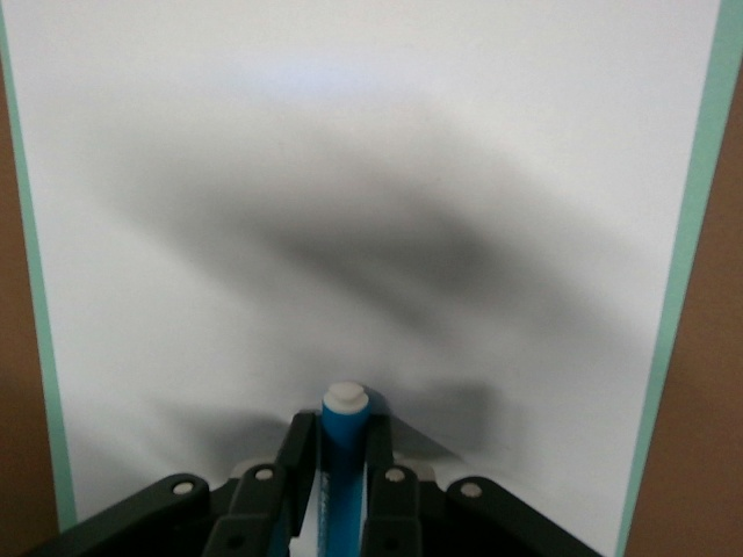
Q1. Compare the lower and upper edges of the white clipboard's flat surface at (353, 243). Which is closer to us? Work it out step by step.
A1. Normal (right, down, forward): (-0.08, 0.22, -0.97)
Result: the upper edge

